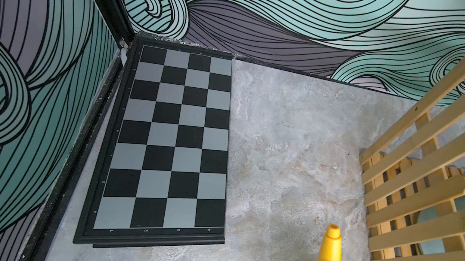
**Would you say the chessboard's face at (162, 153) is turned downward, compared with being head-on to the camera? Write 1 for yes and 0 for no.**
0

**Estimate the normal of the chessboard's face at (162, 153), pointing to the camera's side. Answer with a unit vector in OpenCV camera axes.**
x=0.01, y=-0.58, z=-0.82

